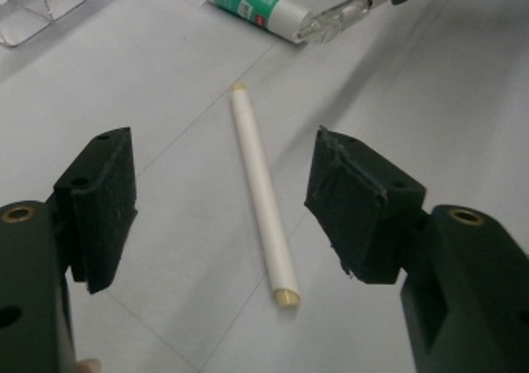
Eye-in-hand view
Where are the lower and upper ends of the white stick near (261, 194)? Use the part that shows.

(289, 309) and (235, 83)

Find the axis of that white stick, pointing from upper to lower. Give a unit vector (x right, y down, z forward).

x=0.21, y=0.85, z=-0.48

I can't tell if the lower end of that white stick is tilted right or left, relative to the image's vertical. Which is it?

Right.

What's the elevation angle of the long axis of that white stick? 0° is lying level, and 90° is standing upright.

1°.

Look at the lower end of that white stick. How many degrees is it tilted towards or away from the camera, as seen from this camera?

31° towards the camera.

